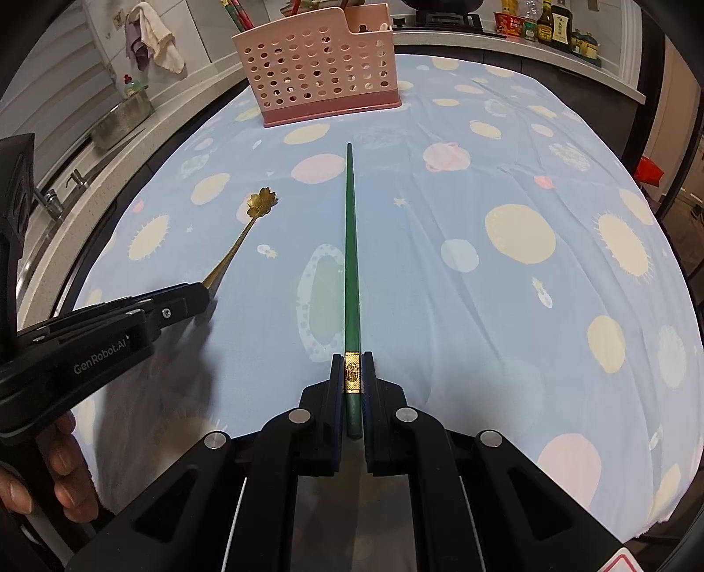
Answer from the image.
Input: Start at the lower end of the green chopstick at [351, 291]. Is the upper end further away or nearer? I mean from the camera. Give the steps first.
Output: Ends: upper [349, 143]; lower [354, 439]
Axis, lower to upper (right, down, forward): (-0.02, -0.83, 0.56)
Result: Further away.
